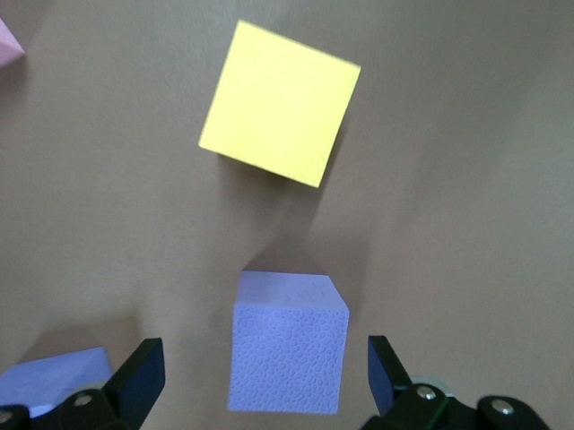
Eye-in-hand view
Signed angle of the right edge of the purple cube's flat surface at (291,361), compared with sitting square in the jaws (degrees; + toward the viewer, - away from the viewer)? -4
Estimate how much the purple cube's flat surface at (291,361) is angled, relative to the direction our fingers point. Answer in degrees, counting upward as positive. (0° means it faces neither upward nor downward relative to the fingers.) 0
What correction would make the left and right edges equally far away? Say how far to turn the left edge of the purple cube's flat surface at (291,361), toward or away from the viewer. Turn it 5 degrees away from the viewer
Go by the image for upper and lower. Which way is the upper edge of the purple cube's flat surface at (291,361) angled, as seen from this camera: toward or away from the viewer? Toward the viewer
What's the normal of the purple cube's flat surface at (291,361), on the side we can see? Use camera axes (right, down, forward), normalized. (0.07, 0.11, -0.99)
